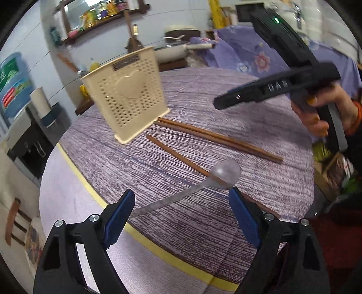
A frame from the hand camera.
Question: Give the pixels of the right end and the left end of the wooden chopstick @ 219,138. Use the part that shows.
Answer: 282,161 and 154,119

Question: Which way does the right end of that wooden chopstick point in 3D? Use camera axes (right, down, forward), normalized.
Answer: [0.79, 0.31, -0.52]

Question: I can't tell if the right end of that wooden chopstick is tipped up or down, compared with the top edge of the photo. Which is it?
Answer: down

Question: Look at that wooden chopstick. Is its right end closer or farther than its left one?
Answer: closer

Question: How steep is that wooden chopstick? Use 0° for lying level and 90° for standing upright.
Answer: 1 degree

